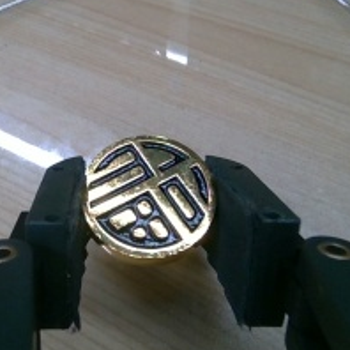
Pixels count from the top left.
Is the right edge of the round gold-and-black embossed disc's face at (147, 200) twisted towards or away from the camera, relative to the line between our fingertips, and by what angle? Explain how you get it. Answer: Normal (right, down, forward): x=0.03, y=-0.47, z=-0.88
Line between the fingertips: x=0.99, y=0.00, z=0.17
Result: 7 deg towards
